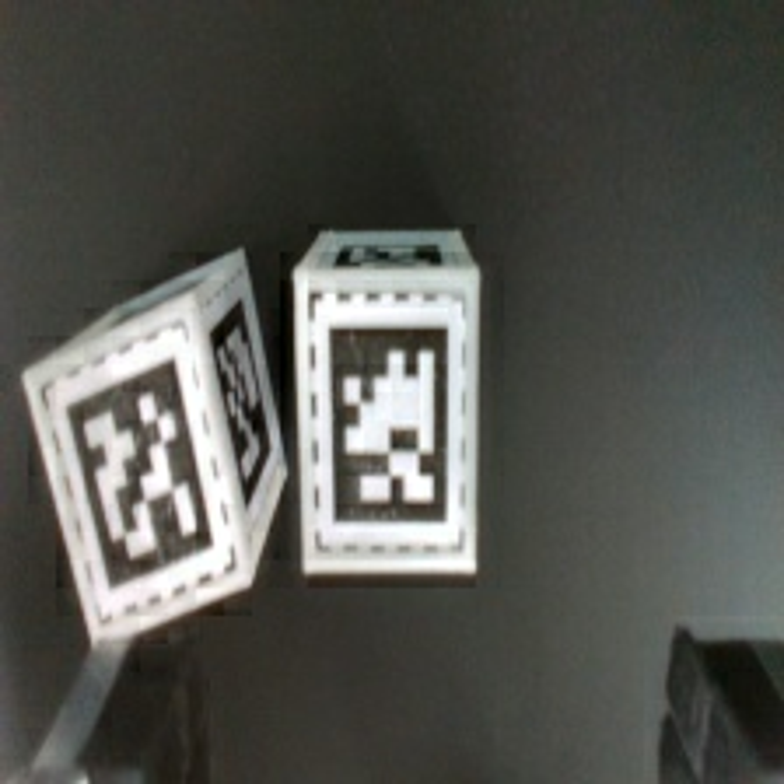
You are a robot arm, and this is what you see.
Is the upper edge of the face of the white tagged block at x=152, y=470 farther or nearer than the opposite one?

nearer

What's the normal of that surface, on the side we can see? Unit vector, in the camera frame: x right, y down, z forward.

[-0.03, 0.27, -0.96]

